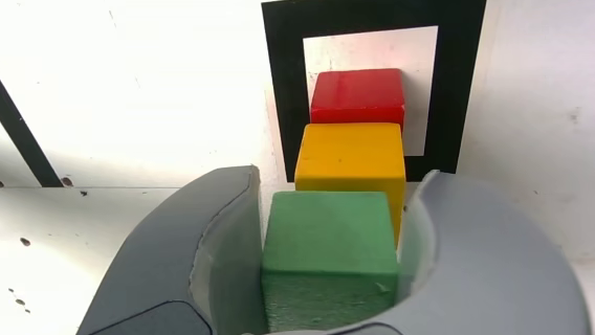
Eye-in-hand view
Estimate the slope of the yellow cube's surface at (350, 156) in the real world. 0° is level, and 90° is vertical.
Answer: 89 degrees.
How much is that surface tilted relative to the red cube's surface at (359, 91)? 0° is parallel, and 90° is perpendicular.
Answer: 0 degrees.
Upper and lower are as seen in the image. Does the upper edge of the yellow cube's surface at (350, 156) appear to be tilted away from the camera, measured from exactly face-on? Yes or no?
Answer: Yes.
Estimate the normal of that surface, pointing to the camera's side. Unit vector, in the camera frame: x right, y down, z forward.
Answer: (-0.09, -0.80, -0.59)
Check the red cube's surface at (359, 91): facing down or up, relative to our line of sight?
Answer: Up.
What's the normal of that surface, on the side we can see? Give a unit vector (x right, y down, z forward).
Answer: (-0.09, -0.81, -0.58)
